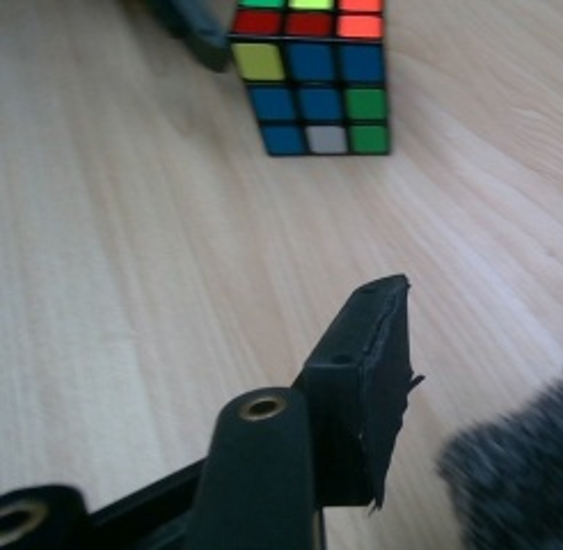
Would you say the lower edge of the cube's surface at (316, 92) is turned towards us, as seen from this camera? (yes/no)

No

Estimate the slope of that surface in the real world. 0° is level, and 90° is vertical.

87°

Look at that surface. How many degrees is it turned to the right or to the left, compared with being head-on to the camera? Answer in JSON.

{"direction": "left", "degrees": 6}

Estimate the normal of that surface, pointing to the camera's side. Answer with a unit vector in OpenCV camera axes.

(-0.09, 0.80, -0.60)

